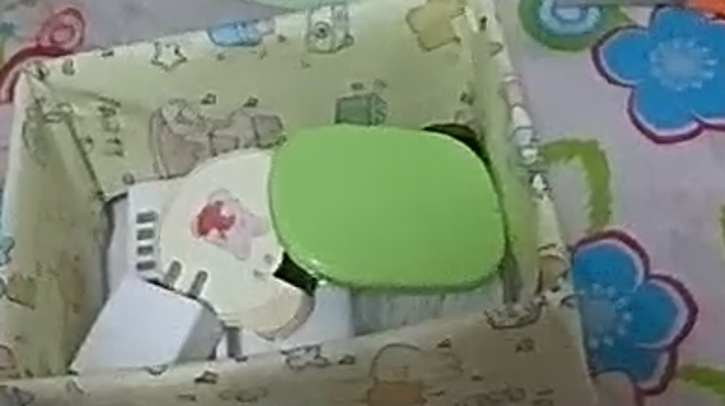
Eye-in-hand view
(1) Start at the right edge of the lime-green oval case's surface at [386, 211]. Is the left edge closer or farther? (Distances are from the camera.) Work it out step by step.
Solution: Normal (right, down, forward): (0.25, -0.53, -0.81)
Result: closer
